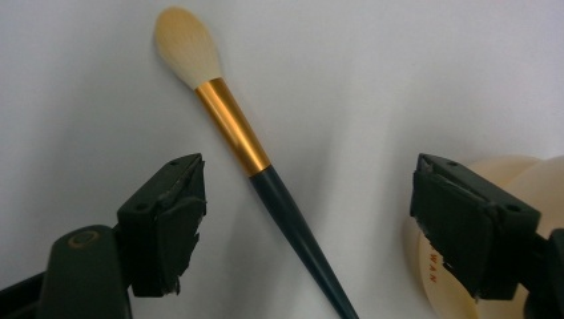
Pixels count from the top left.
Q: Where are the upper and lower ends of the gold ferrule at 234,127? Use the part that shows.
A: 207,81 and 259,171
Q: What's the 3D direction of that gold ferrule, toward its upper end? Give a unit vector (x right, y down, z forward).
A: [-0.49, -0.87, -0.09]
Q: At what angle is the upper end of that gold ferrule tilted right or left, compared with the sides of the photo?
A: 30° left
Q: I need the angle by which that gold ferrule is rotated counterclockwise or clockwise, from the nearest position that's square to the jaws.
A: 30° counterclockwise
